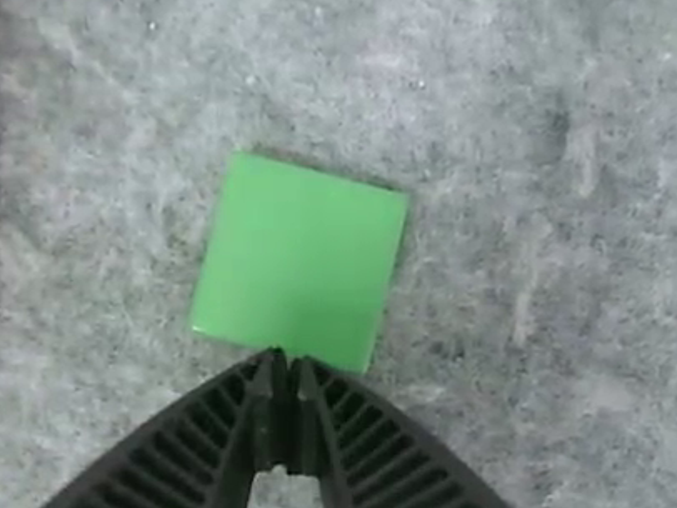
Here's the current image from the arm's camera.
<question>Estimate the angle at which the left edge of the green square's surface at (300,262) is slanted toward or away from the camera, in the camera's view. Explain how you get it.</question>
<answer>Normal (right, down, forward): [0.15, -0.05, -0.99]
Result: toward the camera by 6°</answer>
